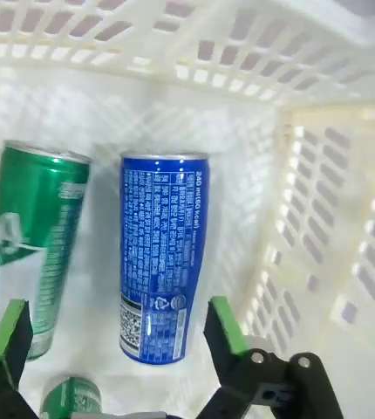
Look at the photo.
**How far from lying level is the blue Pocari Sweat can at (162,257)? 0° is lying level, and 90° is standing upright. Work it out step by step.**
Ends: upper (171,151); lower (147,363)
Axis, lower to upper (right, down, forward): [0.10, -0.98, -0.16]
Up: [0.31, 0.24, -0.92]
Result: 3 degrees

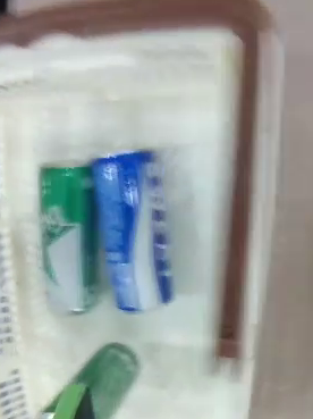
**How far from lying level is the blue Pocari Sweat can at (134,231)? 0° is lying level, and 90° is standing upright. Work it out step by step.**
Ends: lower (144,310); upper (125,152)
Axis, upper to lower (right, down, forward): [0.10, 0.99, 0.08]
Up: [-0.27, 0.15, -0.95]
Result: 3 degrees

